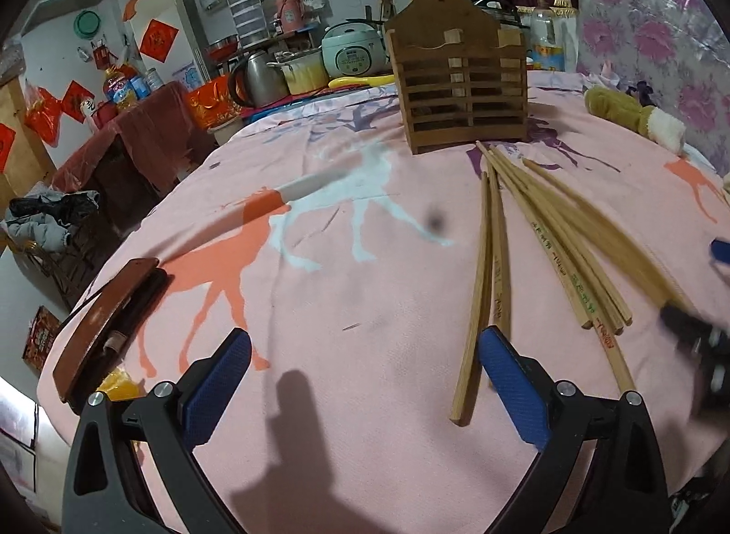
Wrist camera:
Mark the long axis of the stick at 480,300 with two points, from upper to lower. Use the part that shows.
486,172 and 457,425

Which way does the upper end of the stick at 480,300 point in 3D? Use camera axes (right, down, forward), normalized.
(0.35, -0.70, 0.62)

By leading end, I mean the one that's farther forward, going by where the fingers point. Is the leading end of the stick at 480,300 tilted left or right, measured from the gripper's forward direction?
right

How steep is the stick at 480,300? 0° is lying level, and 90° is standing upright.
0°

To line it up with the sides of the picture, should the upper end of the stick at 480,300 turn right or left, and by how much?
turn it left by 6°

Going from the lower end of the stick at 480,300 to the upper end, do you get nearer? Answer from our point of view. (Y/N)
N

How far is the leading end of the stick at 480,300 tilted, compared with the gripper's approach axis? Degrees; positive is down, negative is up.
-30

